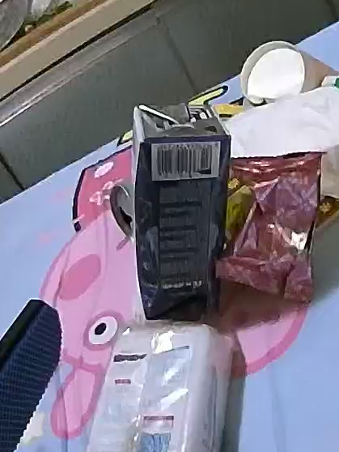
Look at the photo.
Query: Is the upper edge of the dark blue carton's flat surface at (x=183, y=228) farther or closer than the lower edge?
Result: Closer
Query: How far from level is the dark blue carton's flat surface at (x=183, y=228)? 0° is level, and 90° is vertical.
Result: 90°
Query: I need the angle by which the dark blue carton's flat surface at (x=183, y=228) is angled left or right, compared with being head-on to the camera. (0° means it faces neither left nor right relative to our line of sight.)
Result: 11° right
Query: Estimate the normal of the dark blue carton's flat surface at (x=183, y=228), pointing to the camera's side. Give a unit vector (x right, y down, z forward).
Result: (0.14, 0.56, -0.81)
